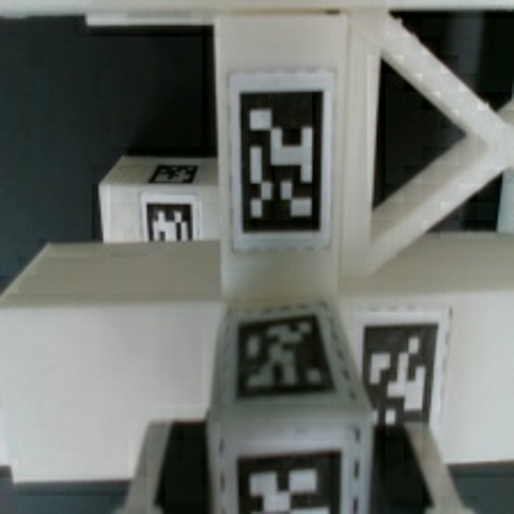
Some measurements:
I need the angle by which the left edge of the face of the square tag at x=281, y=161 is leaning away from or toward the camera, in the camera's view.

4° toward the camera

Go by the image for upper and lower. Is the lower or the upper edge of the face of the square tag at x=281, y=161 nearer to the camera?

the upper edge

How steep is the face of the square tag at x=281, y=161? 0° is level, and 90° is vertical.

2°

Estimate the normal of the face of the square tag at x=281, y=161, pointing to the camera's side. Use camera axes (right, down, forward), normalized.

x=0.01, y=0.34, z=-0.94

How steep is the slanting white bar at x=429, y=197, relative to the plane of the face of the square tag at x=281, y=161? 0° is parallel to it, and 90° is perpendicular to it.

1°

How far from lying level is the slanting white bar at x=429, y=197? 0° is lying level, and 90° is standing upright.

1°

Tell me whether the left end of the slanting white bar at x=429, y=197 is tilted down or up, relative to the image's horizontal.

down

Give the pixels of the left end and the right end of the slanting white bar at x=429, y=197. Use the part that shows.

x=363, y=248 and x=506, y=138

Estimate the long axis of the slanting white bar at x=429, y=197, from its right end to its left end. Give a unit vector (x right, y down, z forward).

x=-0.90, y=0.40, z=0.15

